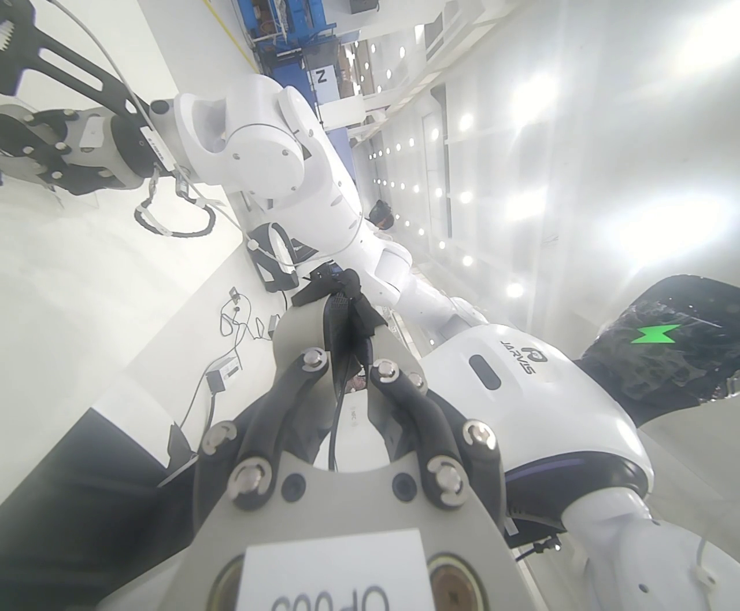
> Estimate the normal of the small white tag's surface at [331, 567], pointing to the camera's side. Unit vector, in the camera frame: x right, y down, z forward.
x=0.00, y=-0.83, z=-0.55
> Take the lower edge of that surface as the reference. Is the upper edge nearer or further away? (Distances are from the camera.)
further away
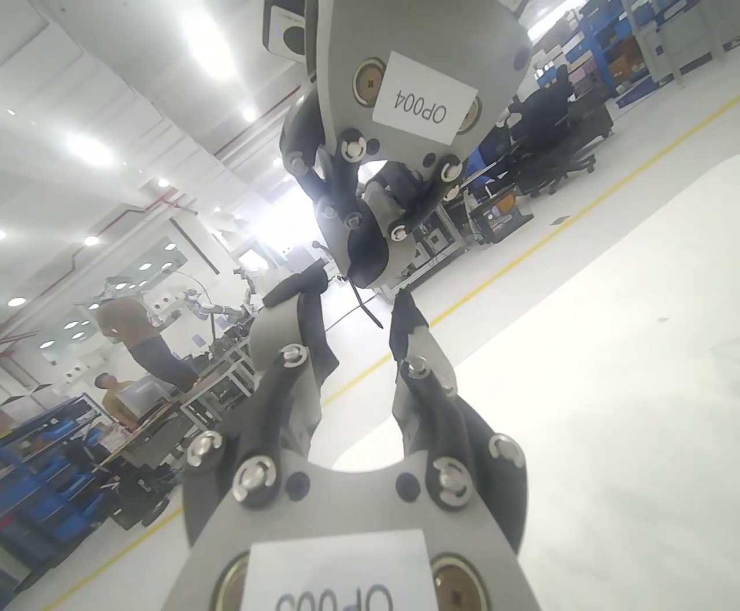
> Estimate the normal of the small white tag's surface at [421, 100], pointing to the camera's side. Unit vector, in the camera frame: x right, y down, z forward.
x=0.28, y=0.78, z=-0.56
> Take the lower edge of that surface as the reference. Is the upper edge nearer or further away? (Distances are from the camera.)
nearer
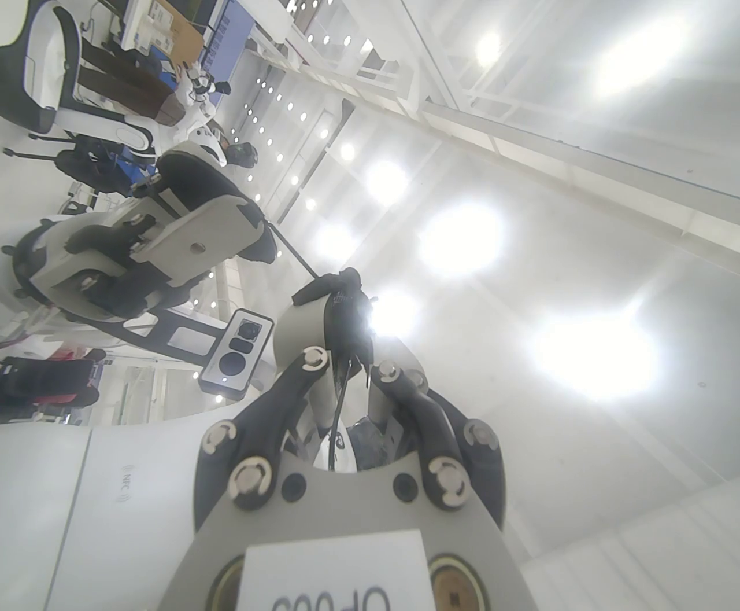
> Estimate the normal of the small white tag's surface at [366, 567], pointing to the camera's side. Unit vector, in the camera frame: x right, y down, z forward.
x=0.05, y=-0.74, z=-0.68
